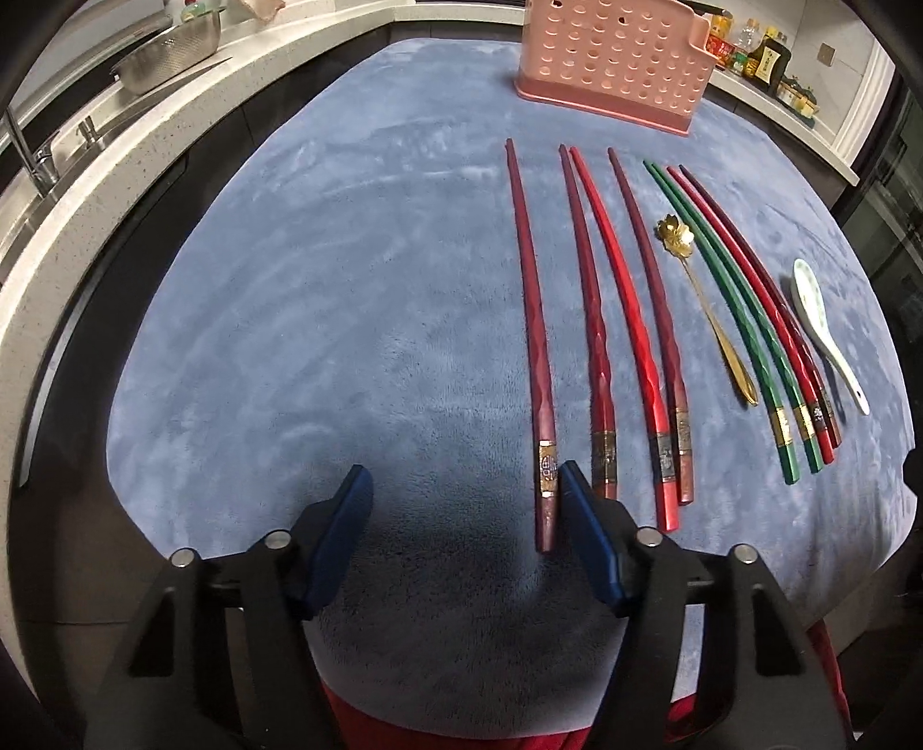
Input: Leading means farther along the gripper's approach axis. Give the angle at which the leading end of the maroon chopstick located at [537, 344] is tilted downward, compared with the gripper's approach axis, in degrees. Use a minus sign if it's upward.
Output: -51
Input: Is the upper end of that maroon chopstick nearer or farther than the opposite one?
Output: farther
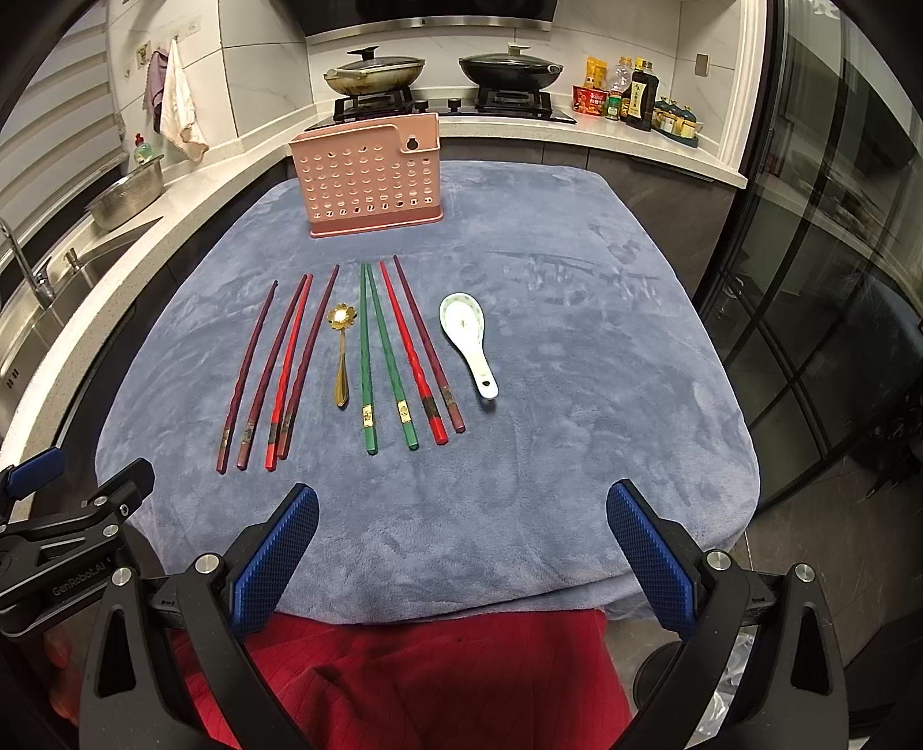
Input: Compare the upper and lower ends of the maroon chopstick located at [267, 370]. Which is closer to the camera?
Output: lower
